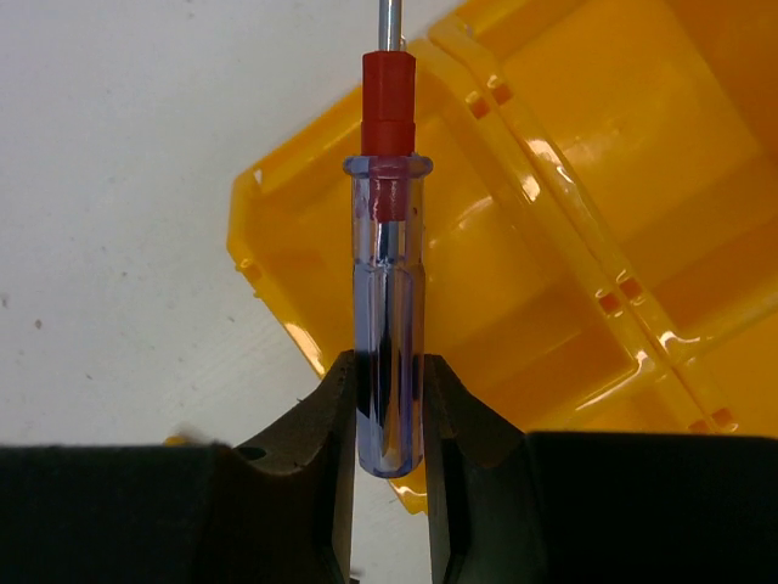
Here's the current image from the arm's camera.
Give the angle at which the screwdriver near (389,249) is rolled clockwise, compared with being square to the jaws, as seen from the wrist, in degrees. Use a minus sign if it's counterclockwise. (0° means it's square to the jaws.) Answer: 1
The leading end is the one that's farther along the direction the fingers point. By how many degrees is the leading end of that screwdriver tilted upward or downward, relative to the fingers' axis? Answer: Up by 52°
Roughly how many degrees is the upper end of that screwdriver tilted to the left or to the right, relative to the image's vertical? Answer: 0°
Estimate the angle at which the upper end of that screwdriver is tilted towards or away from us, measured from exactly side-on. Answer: Towards by 6°
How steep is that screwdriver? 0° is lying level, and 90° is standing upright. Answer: 4°
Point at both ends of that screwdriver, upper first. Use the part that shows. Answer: (389,0) and (389,477)
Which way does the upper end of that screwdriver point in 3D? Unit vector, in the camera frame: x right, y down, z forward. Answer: (0.00, -0.98, -0.18)
